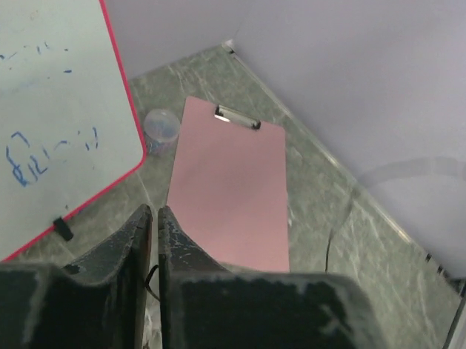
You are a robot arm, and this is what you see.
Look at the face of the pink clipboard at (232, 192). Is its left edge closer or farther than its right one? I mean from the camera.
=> closer
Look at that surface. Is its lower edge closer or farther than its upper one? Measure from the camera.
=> closer
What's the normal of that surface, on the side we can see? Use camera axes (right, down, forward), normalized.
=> [0.45, -0.45, -0.77]
